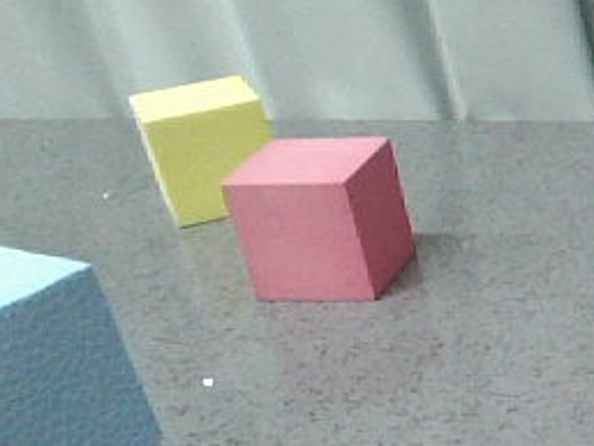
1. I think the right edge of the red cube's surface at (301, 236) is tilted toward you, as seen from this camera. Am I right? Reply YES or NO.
YES
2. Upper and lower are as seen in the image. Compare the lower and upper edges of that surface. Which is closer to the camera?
Upper
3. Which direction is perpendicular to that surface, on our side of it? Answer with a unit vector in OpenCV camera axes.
x=-0.39, y=0.41, z=-0.82
